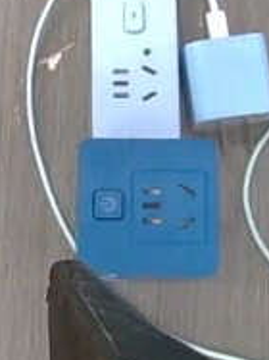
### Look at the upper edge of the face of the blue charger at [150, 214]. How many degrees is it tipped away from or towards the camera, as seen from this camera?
6 deg away

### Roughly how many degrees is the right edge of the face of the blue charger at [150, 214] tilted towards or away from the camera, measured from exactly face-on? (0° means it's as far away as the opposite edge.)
5 deg away

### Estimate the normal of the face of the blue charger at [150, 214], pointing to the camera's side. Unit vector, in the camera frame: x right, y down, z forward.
(0.07, -0.14, -0.99)

